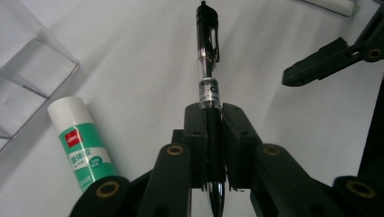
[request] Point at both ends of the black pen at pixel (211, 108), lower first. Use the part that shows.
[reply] (218, 216) and (203, 1)
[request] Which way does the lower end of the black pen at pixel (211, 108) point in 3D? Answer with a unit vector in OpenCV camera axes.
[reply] x=0.02, y=0.92, z=-0.40
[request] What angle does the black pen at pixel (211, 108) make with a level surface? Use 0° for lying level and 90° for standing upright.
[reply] 6°
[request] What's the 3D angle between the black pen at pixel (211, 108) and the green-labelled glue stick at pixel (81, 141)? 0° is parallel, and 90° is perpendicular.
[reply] 31°
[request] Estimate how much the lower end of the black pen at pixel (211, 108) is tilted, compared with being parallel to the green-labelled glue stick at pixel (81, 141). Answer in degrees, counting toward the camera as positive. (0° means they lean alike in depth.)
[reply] 13
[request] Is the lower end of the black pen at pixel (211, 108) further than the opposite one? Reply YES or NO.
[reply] NO
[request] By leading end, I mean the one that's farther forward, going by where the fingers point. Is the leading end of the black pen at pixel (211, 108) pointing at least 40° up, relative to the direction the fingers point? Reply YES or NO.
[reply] YES
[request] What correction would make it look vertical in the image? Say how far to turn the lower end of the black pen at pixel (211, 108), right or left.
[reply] turn it 4° left
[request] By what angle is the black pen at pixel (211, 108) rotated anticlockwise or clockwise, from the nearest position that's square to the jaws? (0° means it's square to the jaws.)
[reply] 2° anticlockwise
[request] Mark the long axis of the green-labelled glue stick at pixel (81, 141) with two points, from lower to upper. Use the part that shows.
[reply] (100, 184) and (61, 98)
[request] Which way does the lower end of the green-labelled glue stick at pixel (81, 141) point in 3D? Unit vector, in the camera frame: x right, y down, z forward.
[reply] x=0.53, y=0.81, z=-0.25
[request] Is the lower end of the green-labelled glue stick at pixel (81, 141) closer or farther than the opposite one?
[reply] closer
